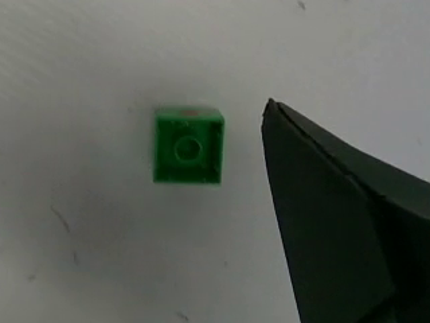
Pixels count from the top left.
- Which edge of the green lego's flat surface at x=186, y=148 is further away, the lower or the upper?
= Lower.
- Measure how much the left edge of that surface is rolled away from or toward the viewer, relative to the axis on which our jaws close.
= 0 degrees.
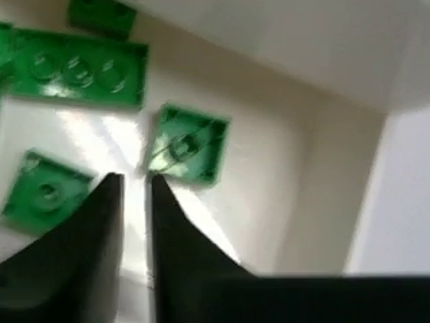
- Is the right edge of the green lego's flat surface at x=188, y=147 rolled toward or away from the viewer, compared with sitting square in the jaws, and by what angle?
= 7 degrees away.
